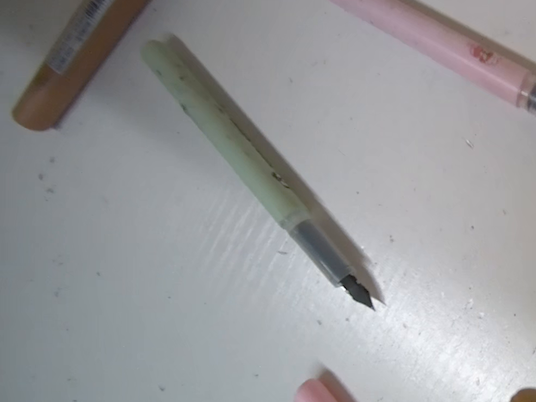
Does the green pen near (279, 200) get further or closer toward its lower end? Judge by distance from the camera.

closer

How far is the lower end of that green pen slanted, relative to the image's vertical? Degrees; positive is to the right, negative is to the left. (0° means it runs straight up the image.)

40

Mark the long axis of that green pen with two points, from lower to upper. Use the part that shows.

(370, 310) and (147, 42)

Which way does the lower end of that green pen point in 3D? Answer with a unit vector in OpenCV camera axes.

x=0.52, y=0.73, z=-0.45

